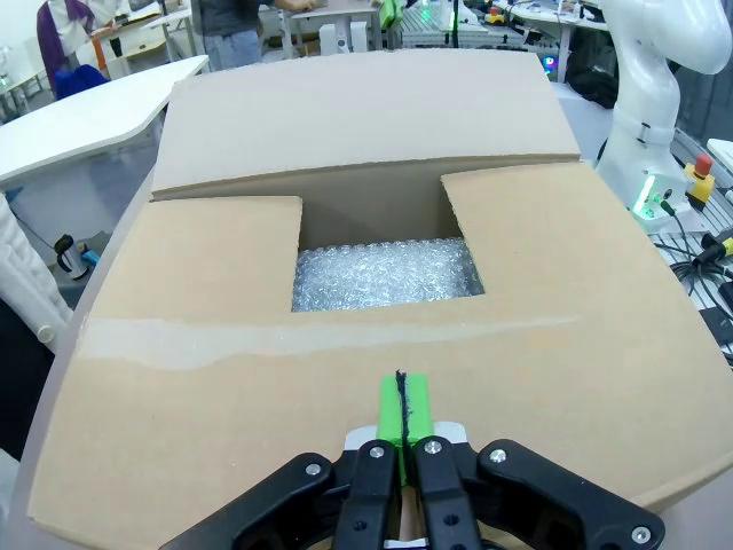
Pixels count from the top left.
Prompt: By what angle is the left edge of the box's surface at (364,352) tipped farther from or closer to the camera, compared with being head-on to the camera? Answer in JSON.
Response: {"direction": "farther", "degrees": 4}

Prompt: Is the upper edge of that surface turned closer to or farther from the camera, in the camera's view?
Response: farther

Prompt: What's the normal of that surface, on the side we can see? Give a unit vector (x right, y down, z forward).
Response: (-0.05, -0.72, -0.69)

